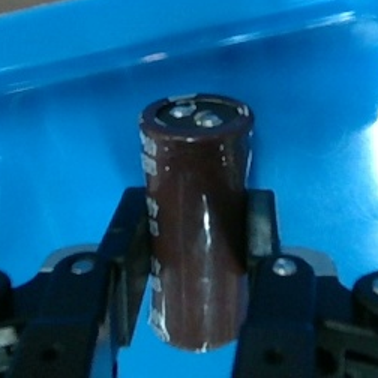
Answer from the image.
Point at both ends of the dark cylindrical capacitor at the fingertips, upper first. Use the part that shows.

(195, 95) and (198, 351)

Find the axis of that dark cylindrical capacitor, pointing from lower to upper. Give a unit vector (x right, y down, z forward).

(-0.02, -0.91, -0.42)

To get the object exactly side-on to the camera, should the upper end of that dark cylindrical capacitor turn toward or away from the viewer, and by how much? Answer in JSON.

{"turn": "away", "degrees": 29}

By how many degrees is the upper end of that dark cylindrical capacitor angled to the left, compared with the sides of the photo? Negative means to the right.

1

